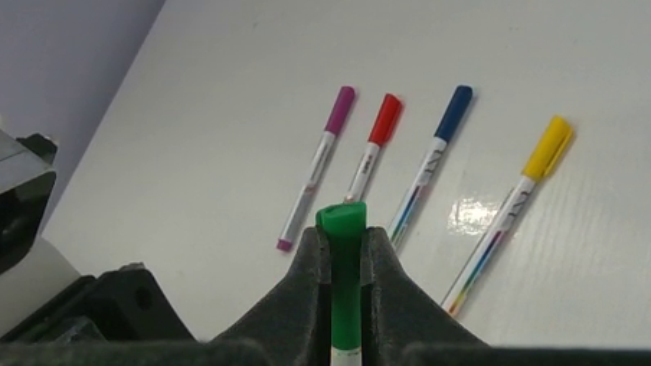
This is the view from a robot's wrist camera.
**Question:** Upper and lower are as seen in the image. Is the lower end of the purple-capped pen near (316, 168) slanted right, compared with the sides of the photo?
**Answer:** No.

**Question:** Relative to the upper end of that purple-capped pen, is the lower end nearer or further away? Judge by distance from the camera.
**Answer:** Nearer.

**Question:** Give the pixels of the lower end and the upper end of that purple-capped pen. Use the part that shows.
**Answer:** (284, 250) and (349, 86)

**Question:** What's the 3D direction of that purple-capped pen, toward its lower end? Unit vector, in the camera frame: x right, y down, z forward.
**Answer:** [-0.36, 0.91, -0.19]

